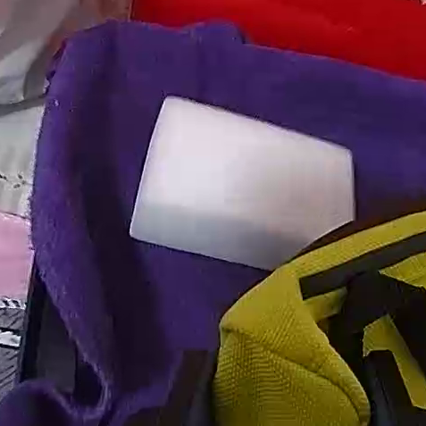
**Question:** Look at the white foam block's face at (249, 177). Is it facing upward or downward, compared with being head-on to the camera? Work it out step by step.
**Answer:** Normal (right, down, forward): [0.27, -0.45, -0.85]
Result: Up.

